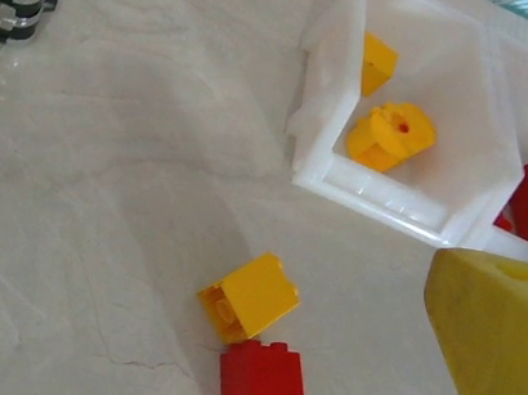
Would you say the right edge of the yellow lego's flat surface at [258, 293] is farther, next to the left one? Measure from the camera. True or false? true
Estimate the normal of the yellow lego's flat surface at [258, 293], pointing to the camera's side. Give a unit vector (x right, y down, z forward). x=0.48, y=-0.37, z=-0.80
